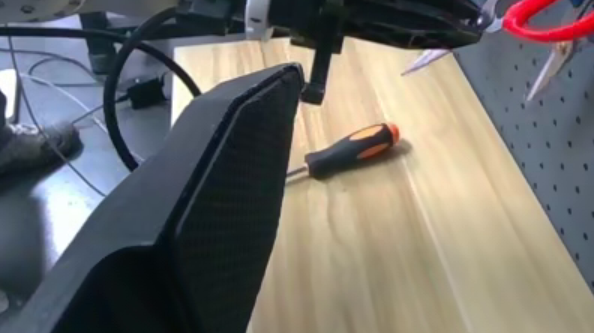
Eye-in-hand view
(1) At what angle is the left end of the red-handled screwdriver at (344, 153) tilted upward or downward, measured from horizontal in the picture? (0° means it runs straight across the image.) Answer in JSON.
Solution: {"direction": "down", "degrees": 24}
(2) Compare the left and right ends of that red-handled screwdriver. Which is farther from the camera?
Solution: the right end
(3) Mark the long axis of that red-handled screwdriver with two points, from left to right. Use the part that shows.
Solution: (287, 178) and (398, 129)
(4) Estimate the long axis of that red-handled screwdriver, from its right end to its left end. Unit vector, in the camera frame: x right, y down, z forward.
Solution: [-0.92, 0.38, -0.09]
